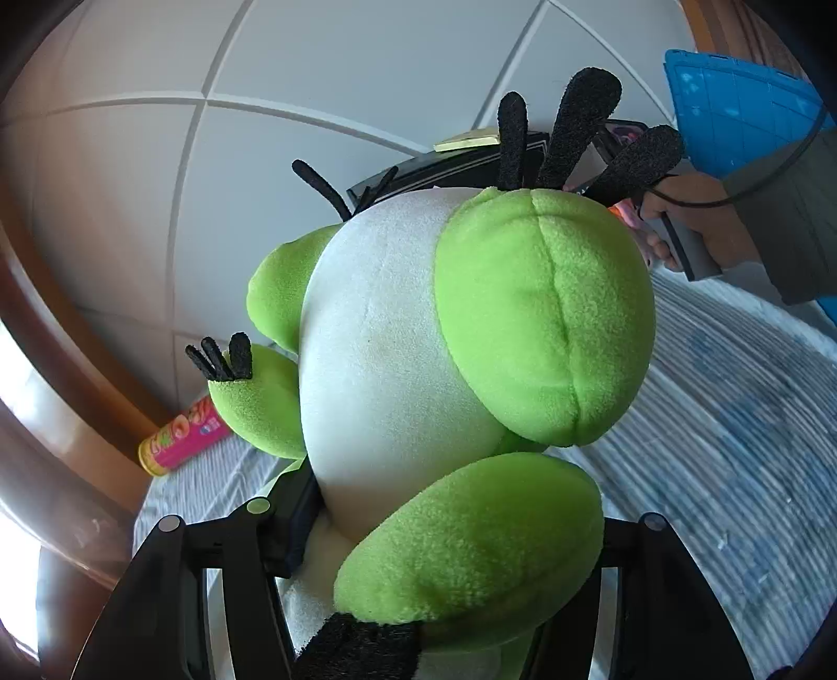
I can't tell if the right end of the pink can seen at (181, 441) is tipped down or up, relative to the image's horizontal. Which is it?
Up

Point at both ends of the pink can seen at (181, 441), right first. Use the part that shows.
(221, 415) and (142, 467)

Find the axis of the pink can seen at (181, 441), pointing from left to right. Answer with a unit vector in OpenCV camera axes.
x=0.87, y=-0.48, z=0.08

